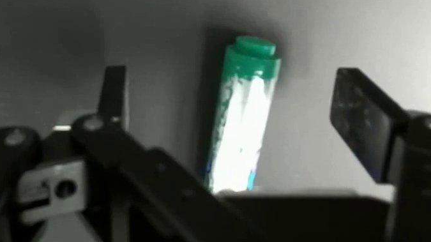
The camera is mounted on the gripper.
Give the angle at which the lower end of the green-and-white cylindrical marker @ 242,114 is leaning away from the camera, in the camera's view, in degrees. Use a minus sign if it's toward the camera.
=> 21
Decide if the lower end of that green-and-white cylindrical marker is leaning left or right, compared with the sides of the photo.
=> Left.
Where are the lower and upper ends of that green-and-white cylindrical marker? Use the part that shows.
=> 226,195 and 257,37
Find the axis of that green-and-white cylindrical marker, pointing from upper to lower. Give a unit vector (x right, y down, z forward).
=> [-0.18, 0.91, 0.38]
